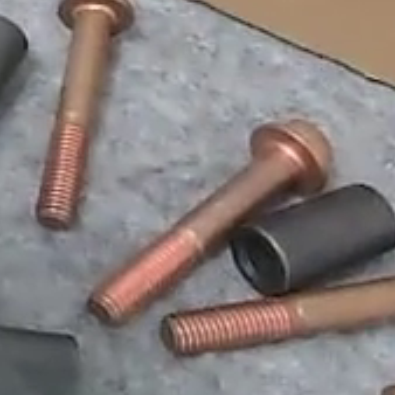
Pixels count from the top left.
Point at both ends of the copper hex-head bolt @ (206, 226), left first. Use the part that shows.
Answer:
(98, 318) and (320, 130)
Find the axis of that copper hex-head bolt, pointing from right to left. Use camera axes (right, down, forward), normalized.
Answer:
[-0.64, 0.58, -0.49]
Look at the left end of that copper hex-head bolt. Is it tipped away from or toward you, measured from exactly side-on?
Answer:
toward me
